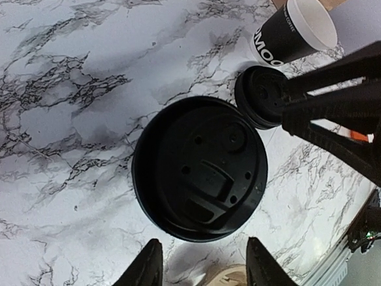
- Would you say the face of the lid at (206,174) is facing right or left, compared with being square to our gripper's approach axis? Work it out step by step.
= Normal (right, down, forward): (0.40, -0.14, -0.91)
Fingers: (0.05, -0.46, 0.89)
Result: right
